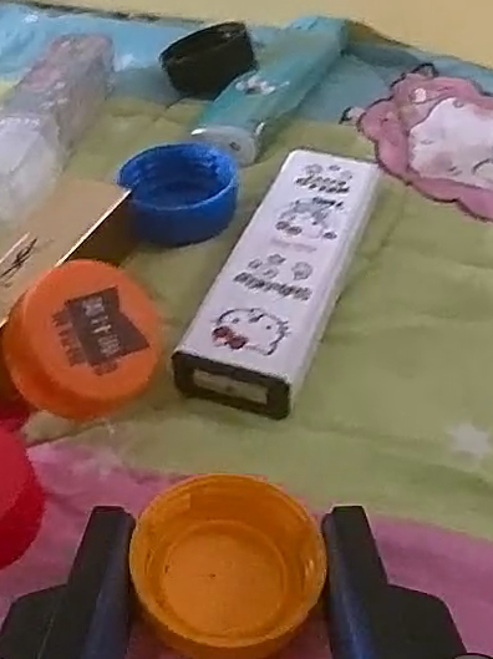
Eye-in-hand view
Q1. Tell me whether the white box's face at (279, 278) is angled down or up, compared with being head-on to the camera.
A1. up

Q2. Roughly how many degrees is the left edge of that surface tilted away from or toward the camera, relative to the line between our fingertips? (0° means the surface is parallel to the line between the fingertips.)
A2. 2° away

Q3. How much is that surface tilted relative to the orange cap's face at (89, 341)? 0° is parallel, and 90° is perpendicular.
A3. 36°

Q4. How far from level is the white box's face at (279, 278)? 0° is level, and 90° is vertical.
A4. 1°

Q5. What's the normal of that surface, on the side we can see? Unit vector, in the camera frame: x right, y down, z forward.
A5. (-0.02, -0.68, -0.73)

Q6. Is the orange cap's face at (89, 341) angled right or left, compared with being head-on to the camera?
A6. right

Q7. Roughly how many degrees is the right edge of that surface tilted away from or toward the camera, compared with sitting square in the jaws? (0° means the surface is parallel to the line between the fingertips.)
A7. 29° away

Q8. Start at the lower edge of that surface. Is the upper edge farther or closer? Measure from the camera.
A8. farther

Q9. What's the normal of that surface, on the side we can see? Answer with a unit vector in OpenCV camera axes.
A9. (0.51, -0.35, -0.79)

